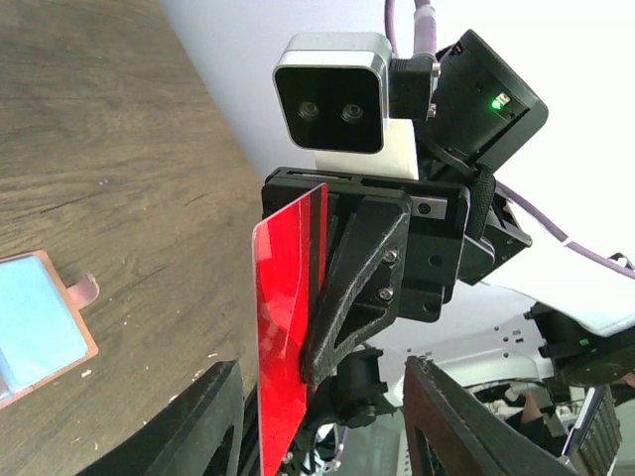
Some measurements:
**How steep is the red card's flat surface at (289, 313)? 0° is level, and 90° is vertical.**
32°

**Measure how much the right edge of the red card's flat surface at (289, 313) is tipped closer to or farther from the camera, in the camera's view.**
Farther from the camera by 69°

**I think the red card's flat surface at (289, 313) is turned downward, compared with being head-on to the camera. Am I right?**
Yep

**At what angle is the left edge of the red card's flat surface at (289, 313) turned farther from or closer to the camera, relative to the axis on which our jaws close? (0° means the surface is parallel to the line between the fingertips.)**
Closer to the camera by 70°

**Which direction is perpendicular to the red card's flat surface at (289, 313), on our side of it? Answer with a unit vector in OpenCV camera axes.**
(0.93, 0.16, -0.32)

